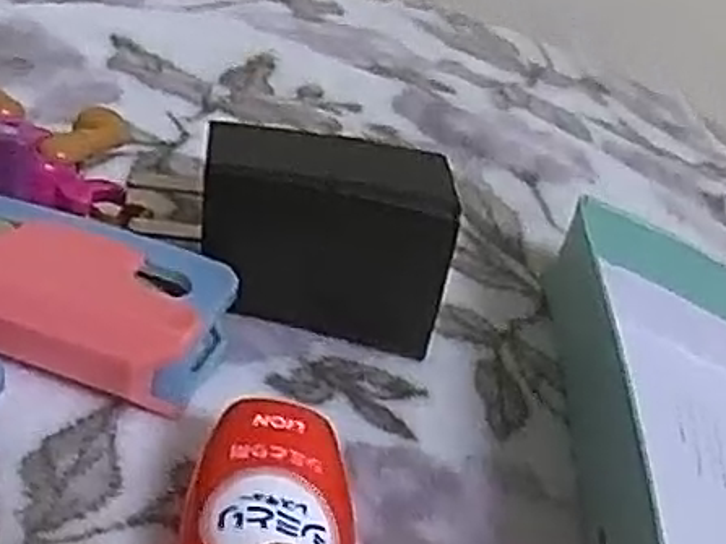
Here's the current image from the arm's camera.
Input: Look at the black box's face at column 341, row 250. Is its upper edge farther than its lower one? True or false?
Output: False
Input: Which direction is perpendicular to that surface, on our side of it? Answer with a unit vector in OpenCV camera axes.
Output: (0.00, 0.49, -0.87)
